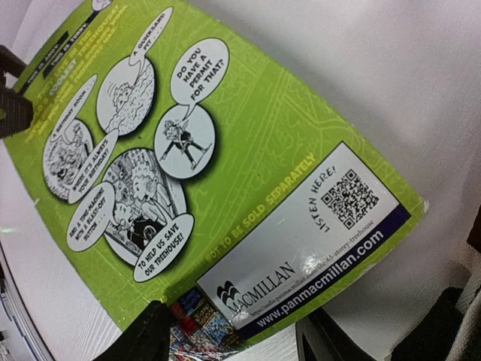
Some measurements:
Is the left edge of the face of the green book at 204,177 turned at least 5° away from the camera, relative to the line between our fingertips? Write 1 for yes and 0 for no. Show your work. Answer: Normal (right, down, forward): (-0.31, -0.01, -0.95)
Line between the fingertips: (1.00, -0.01, 0.02)
Result: 1
